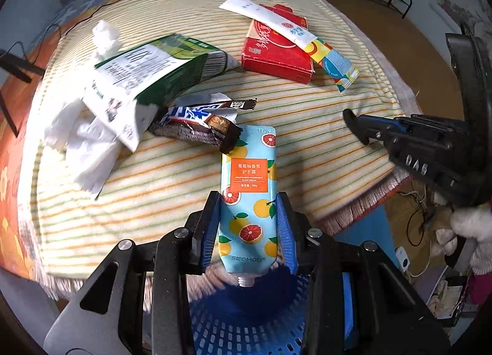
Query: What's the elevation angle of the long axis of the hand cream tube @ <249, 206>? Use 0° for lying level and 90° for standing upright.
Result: 1 degree
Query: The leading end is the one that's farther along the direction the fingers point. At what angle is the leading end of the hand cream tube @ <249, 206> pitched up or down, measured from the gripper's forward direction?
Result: Up by 52 degrees
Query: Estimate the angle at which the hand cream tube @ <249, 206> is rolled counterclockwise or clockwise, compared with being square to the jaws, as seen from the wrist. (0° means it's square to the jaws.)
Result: Clockwise by 4 degrees
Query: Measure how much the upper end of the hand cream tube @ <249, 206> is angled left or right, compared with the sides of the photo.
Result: Right by 3 degrees
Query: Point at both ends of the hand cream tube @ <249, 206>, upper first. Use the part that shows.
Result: <253, 125> and <244, 286>
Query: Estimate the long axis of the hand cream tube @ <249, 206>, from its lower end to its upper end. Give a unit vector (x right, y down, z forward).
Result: [0.05, -0.97, 0.24]
